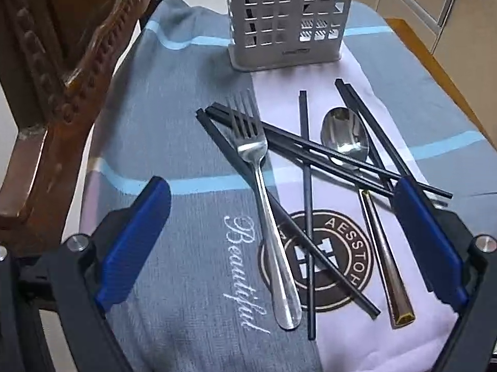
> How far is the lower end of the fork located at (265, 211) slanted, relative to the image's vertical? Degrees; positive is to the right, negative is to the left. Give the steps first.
Ends: lower (293, 329); upper (241, 91)
Result: 12
